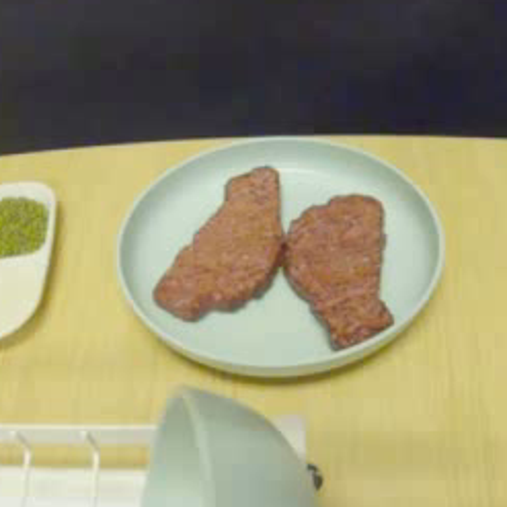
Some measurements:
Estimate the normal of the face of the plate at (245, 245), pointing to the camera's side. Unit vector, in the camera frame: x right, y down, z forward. [-0.10, -0.67, -0.74]
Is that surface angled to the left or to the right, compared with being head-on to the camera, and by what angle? To the left by 8°
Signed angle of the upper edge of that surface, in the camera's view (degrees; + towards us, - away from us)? -43
